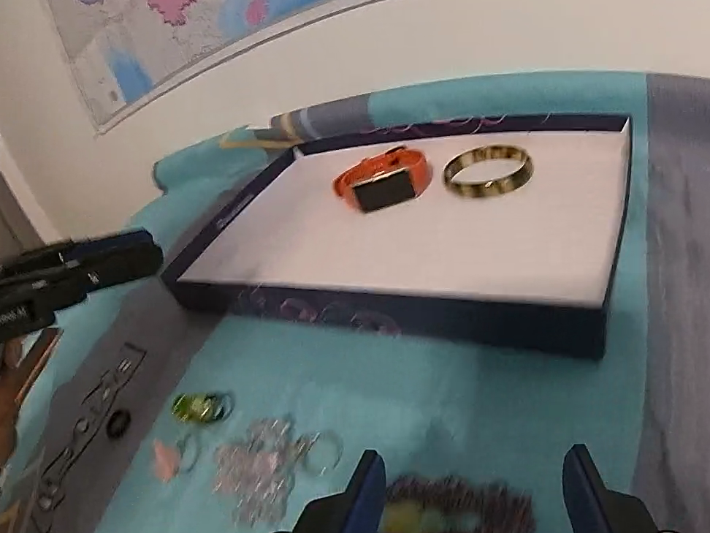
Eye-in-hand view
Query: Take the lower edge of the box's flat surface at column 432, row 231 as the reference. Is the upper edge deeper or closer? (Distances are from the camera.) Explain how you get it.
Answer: Normal (right, down, forward): (-0.39, -0.73, -0.56)
Result: deeper
